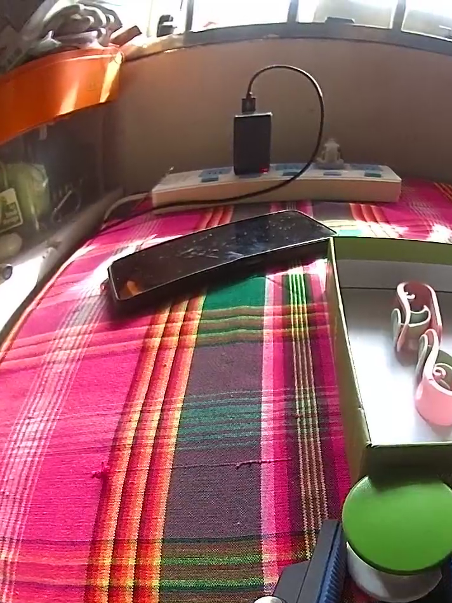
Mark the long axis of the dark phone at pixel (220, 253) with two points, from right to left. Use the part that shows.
(333, 227) and (111, 293)
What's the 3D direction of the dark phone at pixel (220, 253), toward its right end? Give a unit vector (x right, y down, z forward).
(0.92, -0.29, 0.27)
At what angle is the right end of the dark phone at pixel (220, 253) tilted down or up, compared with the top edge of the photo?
17 deg up
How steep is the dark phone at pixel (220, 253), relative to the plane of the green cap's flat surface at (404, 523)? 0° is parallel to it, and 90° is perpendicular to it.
4 deg
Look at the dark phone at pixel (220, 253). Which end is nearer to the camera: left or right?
the left end
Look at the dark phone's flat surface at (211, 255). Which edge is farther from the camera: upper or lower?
the upper edge
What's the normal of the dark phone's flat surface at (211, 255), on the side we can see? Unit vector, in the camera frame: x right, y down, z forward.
(-0.13, -0.84, -0.52)
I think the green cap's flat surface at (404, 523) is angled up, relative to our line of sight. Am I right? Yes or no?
yes
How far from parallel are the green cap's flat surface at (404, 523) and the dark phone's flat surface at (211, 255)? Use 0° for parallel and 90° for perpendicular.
6 deg
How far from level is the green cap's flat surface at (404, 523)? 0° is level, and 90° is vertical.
6 deg
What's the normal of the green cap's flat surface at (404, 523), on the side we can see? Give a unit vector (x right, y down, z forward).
(-0.22, -0.86, -0.46)
